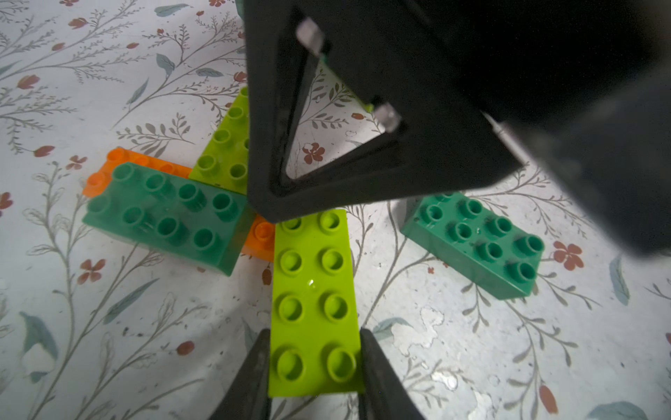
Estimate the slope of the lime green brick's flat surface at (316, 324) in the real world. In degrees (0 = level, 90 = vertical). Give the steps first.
Normal (right, down, forward): [0.06, -0.50, -0.86]
Up: [0.08, -0.41, -0.91]
Result: 6 deg
